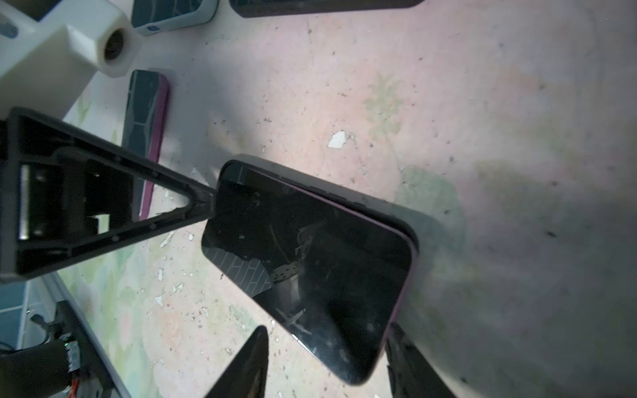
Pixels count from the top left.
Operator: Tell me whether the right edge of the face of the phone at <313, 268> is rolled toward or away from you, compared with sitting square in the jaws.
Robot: Toward me.
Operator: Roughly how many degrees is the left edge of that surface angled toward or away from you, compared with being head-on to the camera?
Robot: 32° away from me.
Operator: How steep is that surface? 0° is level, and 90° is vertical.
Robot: 1°.
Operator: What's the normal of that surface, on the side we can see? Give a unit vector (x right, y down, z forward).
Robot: [-0.51, -0.06, -0.86]
